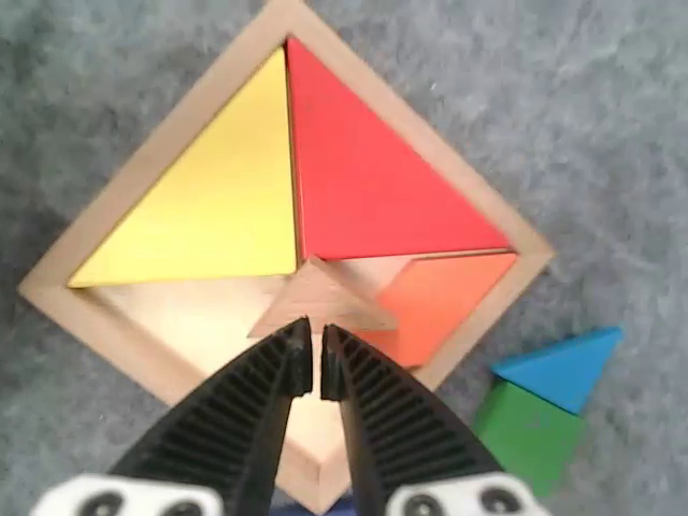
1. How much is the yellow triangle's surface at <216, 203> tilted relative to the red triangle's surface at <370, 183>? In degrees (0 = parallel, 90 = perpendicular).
3°
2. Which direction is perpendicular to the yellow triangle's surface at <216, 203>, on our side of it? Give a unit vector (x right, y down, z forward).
[0.07, 0.10, -0.99]
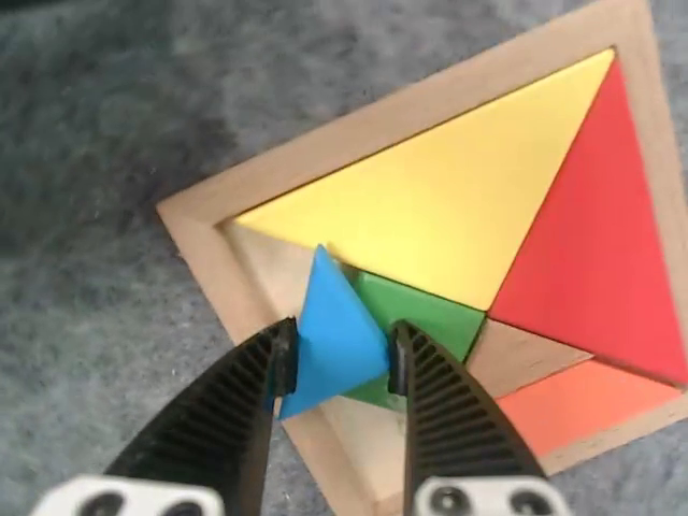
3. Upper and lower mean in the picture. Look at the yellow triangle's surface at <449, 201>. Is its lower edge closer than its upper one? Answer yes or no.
No
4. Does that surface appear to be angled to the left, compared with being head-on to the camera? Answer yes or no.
No
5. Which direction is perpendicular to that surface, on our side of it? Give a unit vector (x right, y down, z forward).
[0.09, 0.28, -0.96]
